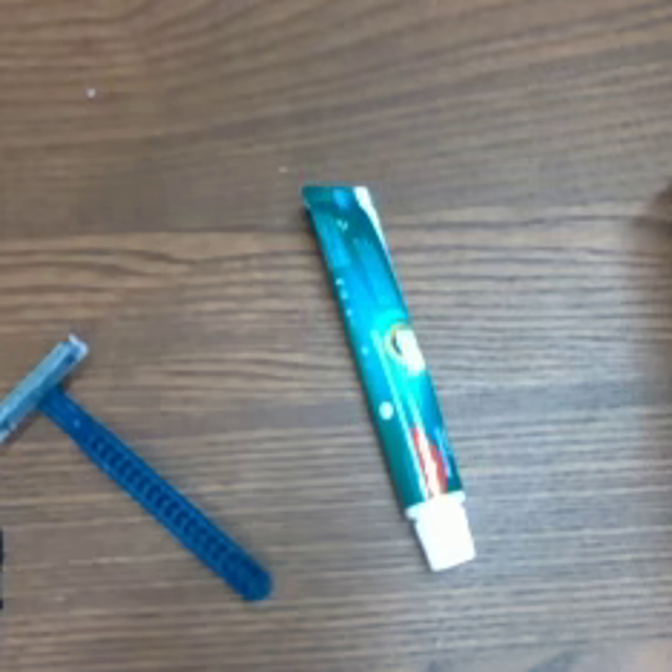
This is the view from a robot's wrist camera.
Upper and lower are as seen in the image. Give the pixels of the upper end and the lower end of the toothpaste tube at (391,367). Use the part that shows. (332,178) and (453,566)
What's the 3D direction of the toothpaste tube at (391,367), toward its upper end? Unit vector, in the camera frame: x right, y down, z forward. x=-0.28, y=-0.93, z=0.24
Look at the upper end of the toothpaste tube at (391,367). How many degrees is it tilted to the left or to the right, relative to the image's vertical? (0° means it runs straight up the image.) 17° left
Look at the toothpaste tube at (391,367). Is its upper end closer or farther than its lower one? Farther
